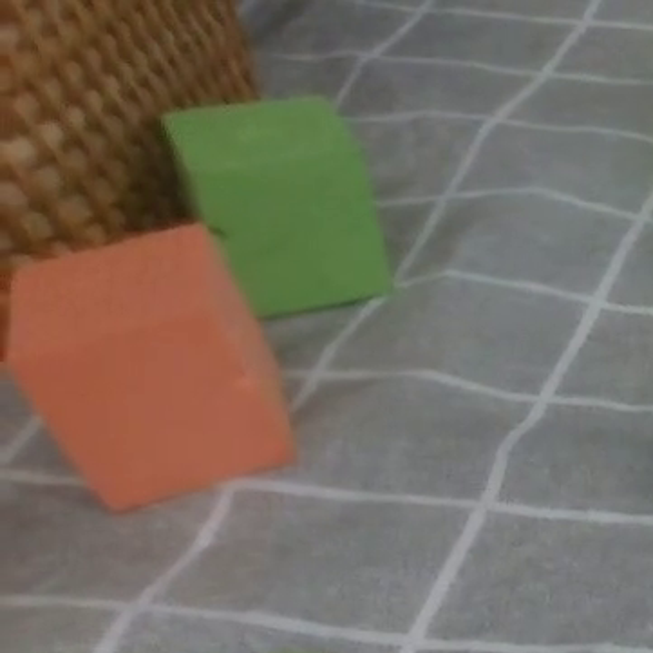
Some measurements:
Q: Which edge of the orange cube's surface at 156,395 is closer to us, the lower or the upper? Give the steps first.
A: Normal (right, down, forward): (0.23, 0.51, -0.83)
Result: upper
